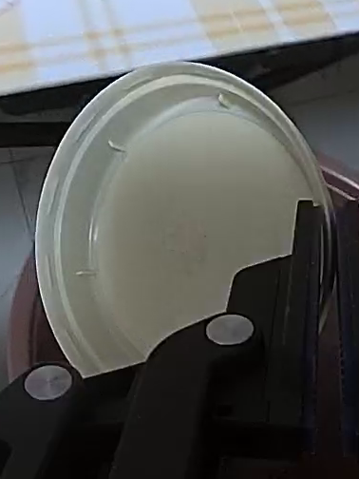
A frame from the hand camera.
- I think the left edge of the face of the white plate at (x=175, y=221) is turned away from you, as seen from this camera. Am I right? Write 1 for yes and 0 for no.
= 1
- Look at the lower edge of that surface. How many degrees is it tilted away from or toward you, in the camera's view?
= Toward me by 2 degrees.
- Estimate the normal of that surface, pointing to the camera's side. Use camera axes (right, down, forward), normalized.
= [-0.24, 0.00, -0.97]
